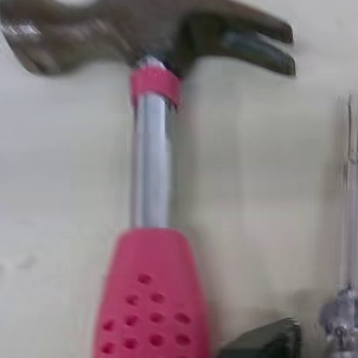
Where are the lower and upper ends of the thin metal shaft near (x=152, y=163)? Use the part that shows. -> (x=151, y=228) and (x=154, y=94)
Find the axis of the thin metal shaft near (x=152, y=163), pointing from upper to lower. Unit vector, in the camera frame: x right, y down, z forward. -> x=-0.03, y=0.86, z=-0.51
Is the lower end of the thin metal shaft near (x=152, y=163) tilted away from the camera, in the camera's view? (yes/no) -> no
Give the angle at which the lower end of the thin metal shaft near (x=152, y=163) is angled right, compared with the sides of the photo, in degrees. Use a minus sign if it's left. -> -1
